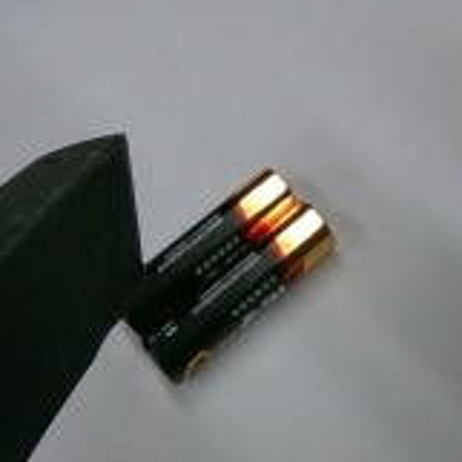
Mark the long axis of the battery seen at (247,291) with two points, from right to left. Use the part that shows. (325,222) and (161,368)
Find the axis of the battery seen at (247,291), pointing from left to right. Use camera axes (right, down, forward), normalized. [0.76, -0.65, 0.03]
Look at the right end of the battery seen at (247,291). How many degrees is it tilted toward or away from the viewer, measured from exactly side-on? 0 degrees
